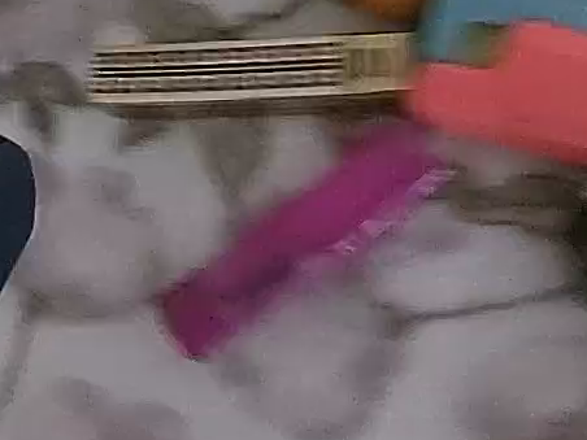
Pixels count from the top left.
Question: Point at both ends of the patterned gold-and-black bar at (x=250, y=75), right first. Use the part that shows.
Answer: (x=412, y=67) and (x=88, y=78)

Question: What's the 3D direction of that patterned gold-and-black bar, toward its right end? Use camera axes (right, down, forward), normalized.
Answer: x=0.98, y=-0.01, z=-0.21

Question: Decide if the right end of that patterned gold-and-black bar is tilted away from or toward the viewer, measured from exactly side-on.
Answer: toward the viewer

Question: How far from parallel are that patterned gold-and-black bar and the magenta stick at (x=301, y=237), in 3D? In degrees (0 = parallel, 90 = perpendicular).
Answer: 36 degrees

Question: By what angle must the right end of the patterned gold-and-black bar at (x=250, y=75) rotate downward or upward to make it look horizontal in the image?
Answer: turn it 2 degrees downward

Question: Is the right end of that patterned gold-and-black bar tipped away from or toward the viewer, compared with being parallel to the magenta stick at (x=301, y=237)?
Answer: toward the viewer

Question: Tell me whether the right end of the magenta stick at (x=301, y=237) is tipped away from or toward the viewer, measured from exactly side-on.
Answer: toward the viewer

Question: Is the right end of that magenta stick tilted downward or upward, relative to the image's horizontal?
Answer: upward

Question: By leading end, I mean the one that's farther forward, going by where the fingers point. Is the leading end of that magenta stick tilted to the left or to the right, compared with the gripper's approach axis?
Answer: to the right

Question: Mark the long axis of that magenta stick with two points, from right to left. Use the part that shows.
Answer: (x=433, y=136) and (x=166, y=333)

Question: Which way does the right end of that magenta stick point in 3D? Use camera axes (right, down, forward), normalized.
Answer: x=0.78, y=-0.60, z=-0.15

